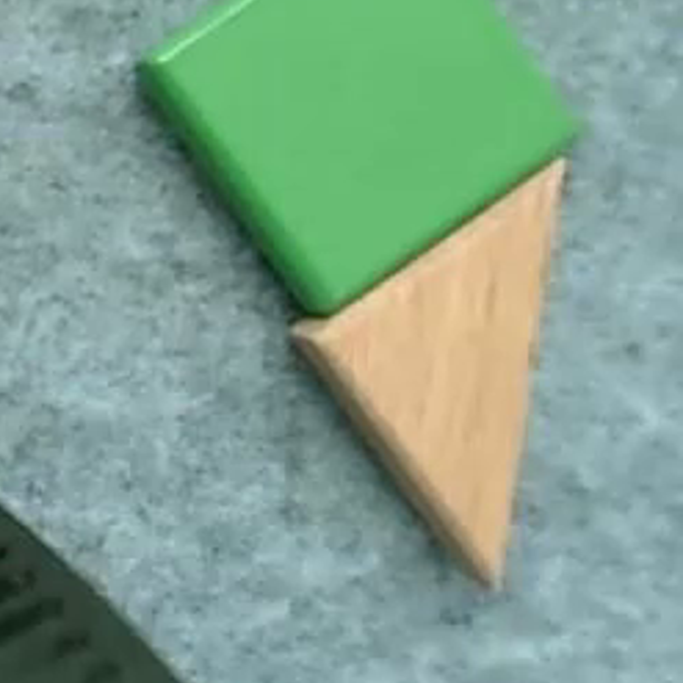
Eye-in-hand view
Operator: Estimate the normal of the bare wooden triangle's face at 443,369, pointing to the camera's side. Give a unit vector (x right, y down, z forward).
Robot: [0.40, 0.11, -0.91]
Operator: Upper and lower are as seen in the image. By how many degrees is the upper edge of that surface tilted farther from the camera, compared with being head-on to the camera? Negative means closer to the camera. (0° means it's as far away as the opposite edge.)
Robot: -8
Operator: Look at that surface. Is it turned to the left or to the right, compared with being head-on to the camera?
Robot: Right.
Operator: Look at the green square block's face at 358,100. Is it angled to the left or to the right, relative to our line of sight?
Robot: Right.
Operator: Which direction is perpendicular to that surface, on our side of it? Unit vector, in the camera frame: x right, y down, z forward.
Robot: [0.39, 0.11, -0.91]
